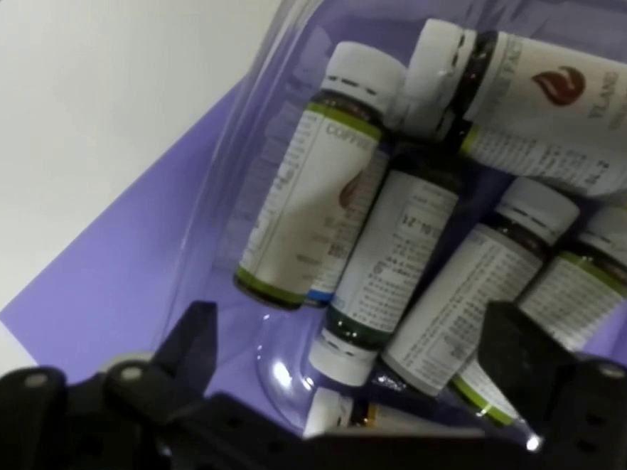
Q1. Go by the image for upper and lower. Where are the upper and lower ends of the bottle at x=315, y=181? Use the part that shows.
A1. x=369, y=46 and x=266, y=303

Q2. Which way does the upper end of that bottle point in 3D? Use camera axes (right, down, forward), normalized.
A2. [0.37, -0.92, -0.10]

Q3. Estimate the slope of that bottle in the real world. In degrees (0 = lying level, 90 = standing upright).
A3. 1°

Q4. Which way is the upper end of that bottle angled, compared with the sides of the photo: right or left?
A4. right

